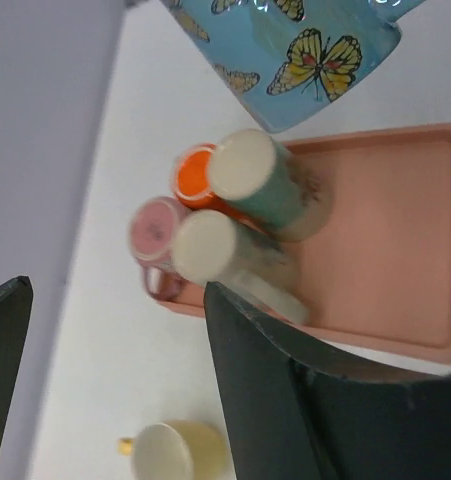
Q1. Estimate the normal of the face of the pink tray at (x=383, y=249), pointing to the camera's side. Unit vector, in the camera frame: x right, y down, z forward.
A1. x=-0.46, y=-0.27, z=-0.84

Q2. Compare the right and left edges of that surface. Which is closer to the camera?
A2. the right edge

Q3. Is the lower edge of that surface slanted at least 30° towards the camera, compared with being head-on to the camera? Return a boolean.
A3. false

